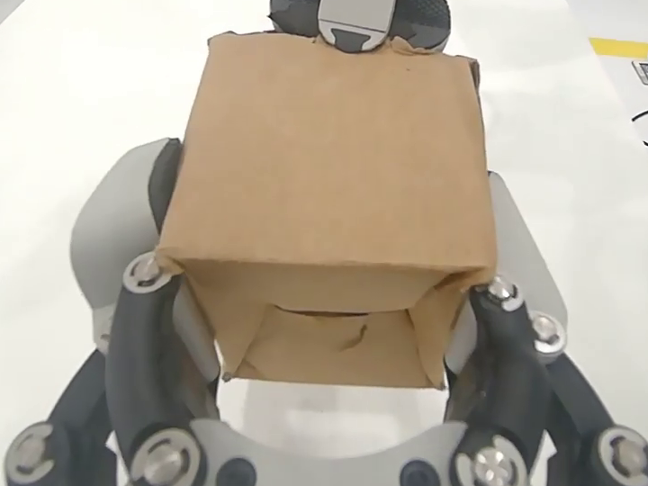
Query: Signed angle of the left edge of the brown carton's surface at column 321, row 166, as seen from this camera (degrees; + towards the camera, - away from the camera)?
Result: 0
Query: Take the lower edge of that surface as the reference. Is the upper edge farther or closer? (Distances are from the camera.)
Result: farther
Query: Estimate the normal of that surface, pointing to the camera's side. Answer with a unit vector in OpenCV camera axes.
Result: (0.01, -0.47, -0.88)
